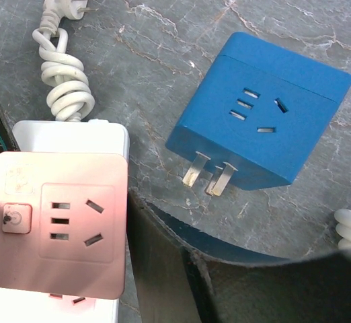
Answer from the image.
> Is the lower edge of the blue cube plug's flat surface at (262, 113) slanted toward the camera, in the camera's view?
yep
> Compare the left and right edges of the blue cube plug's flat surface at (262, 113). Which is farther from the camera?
right
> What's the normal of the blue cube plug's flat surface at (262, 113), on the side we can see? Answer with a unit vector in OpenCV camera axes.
[0.16, -0.14, -0.98]
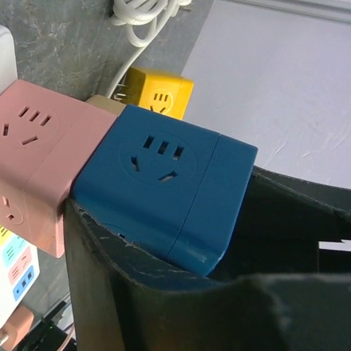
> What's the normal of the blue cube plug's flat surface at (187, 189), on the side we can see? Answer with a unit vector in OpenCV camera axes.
[0.25, -0.57, -0.78]
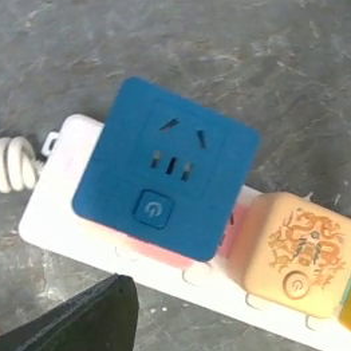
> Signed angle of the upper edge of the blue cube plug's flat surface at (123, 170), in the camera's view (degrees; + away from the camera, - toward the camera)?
3
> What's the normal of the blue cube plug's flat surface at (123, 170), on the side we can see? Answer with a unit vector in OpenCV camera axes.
[0.07, -0.05, -1.00]
